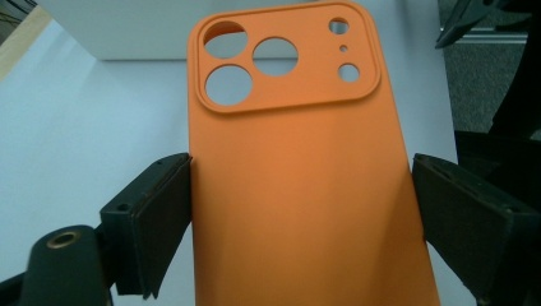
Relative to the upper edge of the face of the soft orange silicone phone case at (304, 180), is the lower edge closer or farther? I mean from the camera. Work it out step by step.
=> Normal (right, down, forward): [-0.02, -0.24, -0.97]
Result: closer
